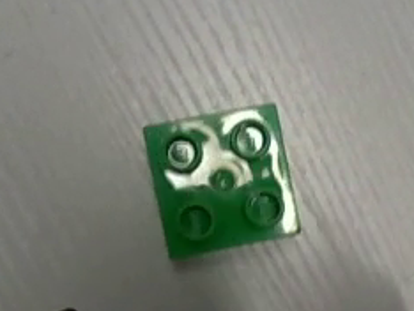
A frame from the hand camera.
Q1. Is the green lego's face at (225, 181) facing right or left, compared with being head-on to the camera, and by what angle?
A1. Left by 1°

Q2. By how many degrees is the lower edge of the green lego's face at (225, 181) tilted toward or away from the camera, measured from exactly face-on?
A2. Toward by 2°

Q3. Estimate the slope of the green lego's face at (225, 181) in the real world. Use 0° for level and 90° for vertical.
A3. 2°

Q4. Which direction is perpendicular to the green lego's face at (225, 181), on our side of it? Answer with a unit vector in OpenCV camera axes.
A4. (-0.04, -0.07, -1.00)

